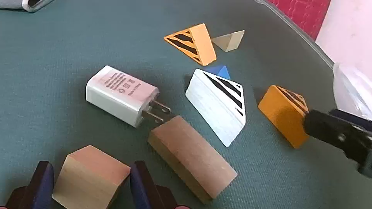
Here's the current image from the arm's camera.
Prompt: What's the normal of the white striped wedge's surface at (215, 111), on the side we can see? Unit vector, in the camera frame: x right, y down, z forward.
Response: x=-0.75, y=0.26, z=-0.61

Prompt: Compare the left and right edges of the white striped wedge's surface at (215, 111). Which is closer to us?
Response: the right edge

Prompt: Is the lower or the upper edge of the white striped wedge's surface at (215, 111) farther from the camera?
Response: the lower edge

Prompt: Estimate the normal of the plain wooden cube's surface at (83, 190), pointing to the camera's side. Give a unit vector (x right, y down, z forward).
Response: x=-0.03, y=0.14, z=-0.99

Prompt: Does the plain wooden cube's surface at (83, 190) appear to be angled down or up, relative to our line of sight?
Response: down

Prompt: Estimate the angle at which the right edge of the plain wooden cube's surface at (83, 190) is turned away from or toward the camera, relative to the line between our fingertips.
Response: toward the camera by 24 degrees

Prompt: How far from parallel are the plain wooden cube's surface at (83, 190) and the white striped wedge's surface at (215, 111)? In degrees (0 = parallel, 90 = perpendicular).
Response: 48 degrees

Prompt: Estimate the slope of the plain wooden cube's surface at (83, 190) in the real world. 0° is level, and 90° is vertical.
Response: 57 degrees

